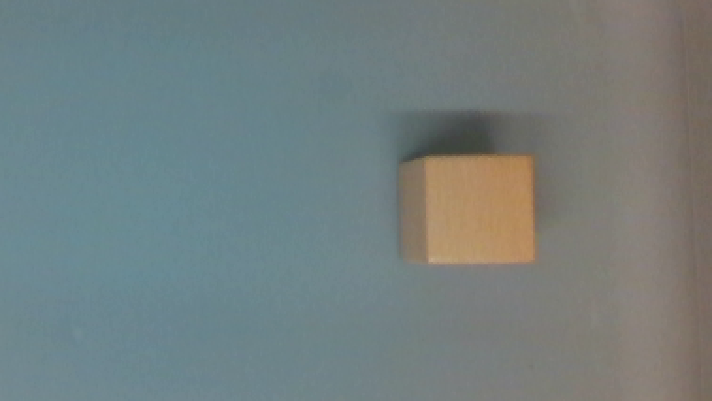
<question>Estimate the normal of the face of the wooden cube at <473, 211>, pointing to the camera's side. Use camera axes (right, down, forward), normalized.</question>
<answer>x=0.20, y=-0.01, z=-0.98</answer>
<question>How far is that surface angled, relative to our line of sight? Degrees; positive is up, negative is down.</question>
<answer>0</answer>
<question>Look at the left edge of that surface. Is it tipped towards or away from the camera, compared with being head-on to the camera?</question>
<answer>towards</answer>
